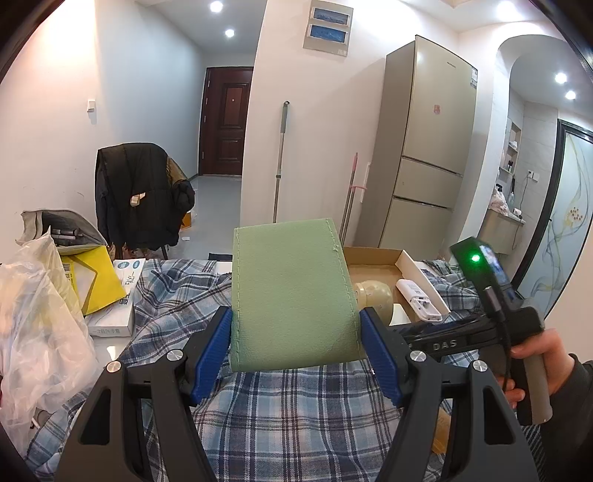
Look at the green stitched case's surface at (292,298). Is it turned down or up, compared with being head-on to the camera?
up

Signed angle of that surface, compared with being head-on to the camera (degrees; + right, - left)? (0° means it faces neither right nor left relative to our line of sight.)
-2

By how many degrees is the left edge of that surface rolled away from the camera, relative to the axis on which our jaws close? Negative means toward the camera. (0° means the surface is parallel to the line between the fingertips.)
2

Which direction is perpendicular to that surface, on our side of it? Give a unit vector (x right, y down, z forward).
x=-0.01, y=-0.65, z=-0.76

